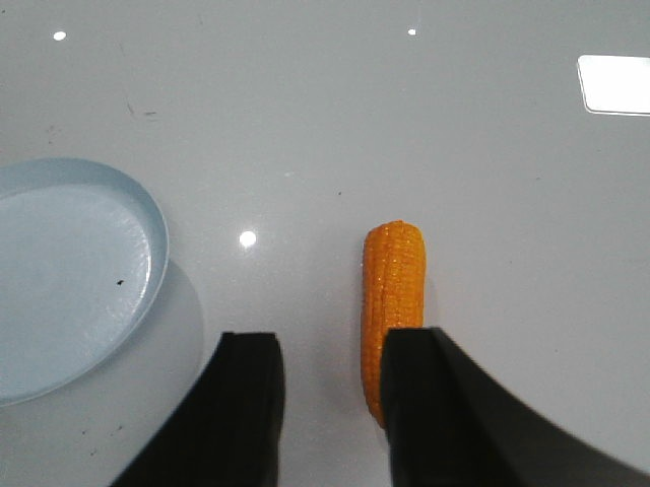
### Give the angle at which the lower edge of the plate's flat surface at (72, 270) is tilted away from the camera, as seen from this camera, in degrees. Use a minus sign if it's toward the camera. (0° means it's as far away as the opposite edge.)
-31

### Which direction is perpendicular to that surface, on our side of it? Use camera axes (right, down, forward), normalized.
(-0.03, -0.50, -0.86)

